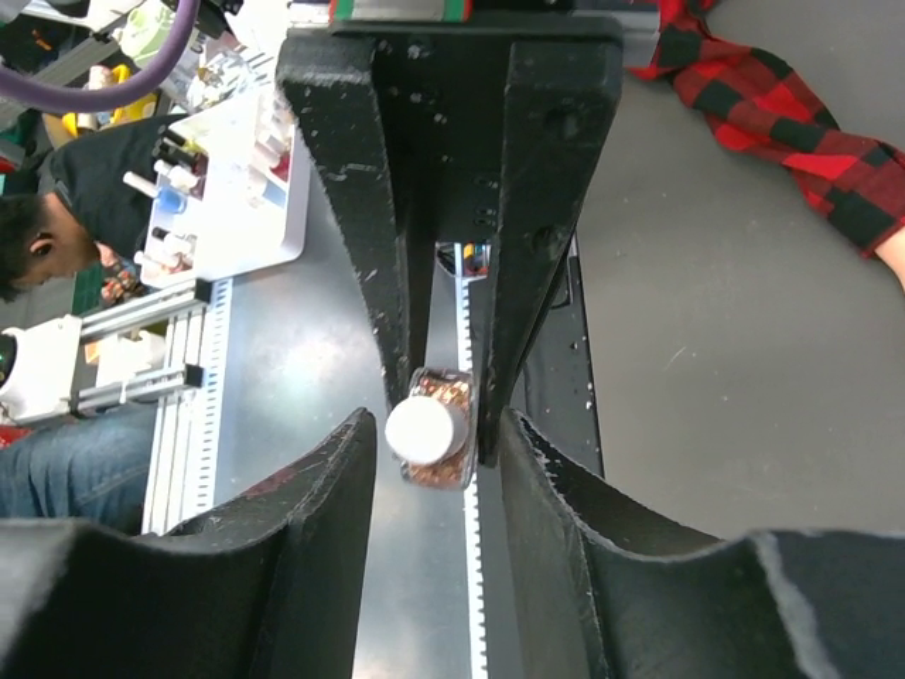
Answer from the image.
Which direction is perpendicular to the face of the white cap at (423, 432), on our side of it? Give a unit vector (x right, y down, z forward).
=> (-0.12, -0.31, -0.94)
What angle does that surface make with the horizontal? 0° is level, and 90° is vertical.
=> 21 degrees
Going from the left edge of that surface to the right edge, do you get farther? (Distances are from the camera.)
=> no
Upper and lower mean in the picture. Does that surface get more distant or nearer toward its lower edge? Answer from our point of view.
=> nearer
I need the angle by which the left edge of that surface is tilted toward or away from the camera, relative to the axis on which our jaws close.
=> 8 degrees away
